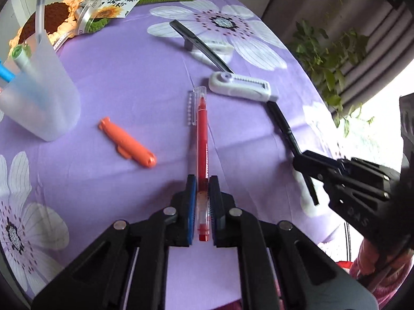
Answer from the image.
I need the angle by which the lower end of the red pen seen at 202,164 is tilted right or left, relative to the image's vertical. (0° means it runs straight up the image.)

1° right

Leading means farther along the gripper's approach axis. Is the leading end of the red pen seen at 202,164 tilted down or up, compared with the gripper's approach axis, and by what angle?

54° up

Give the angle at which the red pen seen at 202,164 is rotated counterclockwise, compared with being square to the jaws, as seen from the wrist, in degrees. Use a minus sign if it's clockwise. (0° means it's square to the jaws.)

2

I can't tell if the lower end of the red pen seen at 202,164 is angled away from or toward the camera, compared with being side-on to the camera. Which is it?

toward

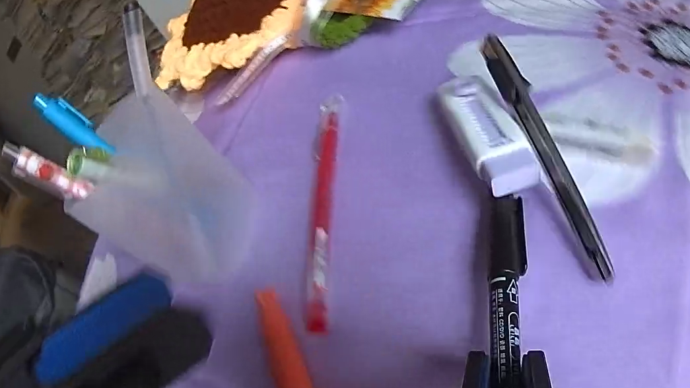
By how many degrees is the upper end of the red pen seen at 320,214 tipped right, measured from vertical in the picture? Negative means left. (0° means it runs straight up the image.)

4

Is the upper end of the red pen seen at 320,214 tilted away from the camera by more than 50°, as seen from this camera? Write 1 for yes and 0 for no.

0

